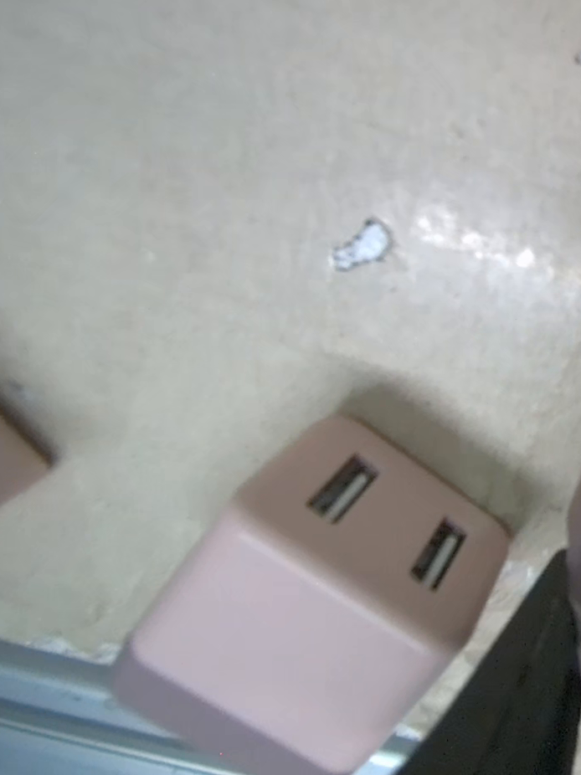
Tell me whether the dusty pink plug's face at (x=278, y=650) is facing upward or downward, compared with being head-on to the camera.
Down.
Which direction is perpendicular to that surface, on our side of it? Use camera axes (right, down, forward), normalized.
(-0.56, 0.44, -0.70)
